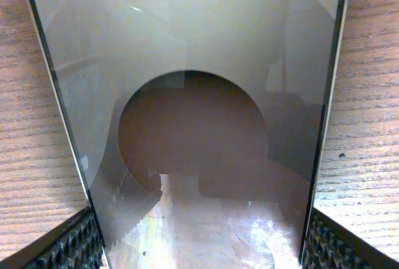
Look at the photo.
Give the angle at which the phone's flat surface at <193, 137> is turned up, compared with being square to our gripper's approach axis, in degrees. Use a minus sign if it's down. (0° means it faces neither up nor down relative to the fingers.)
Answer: 3
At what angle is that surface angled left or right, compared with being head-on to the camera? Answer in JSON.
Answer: {"direction": "left", "degrees": 6}
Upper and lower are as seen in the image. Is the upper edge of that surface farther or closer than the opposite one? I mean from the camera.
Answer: closer
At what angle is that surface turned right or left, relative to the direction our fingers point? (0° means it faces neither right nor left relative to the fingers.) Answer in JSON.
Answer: {"direction": "left", "degrees": 2}
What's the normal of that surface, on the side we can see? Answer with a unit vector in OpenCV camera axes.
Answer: [-0.07, 0.39, -0.92]
